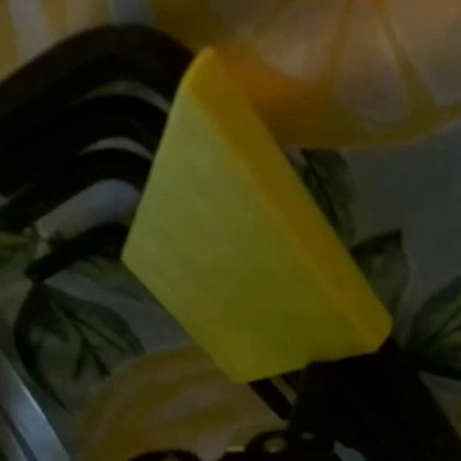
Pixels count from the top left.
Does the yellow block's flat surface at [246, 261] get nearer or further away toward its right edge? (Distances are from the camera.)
nearer
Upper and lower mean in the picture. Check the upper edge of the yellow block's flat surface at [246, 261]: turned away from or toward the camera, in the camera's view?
toward
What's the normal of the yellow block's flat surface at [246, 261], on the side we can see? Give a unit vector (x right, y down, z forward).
[-0.46, 0.55, -0.70]
